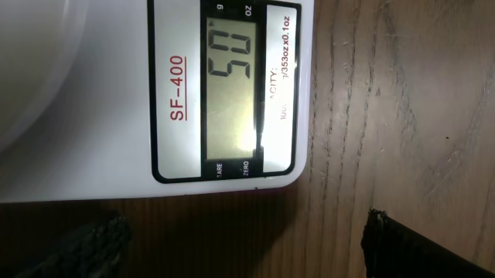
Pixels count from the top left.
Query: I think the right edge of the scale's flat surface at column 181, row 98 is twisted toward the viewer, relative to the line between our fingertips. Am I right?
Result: No.
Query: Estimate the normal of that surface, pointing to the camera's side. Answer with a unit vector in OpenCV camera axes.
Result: x=0.27, y=0.13, z=-0.95
